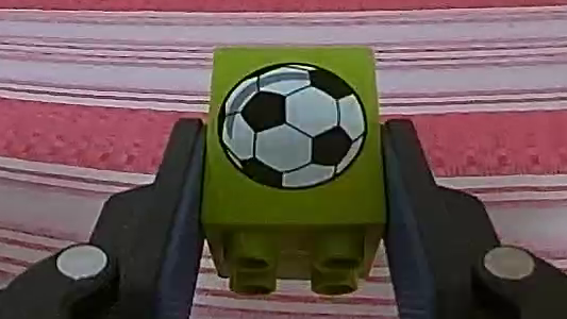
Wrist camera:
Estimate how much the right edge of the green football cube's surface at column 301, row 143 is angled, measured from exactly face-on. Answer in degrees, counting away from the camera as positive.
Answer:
-1
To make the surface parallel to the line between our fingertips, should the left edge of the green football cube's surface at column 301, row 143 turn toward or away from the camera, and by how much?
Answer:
Turn it 2 degrees toward the camera
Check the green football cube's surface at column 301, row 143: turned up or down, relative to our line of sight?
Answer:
Up
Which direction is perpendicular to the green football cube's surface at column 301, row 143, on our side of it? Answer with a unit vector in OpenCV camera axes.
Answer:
(-0.03, -0.44, -0.90)
